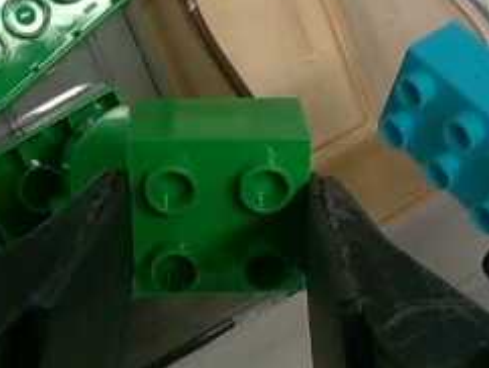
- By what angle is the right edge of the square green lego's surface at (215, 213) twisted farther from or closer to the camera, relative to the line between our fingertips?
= 1 degree farther from the camera.
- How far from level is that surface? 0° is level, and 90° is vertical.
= 32 degrees.
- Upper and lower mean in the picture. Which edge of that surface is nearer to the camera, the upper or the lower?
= The upper edge.
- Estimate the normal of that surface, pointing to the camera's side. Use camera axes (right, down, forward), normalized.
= [0.01, 0.42, -0.91]
